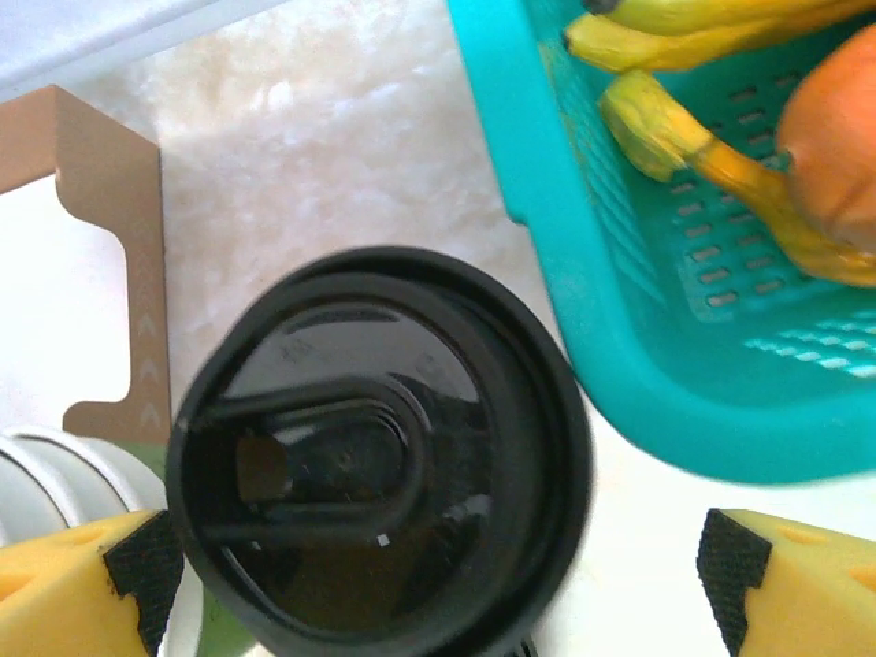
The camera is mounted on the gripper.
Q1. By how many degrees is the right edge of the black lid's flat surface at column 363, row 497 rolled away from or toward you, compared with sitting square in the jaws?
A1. toward me by 18 deg

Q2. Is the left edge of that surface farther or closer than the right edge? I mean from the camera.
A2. farther

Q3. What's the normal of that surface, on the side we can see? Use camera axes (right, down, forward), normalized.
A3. (-0.31, -0.17, -0.94)

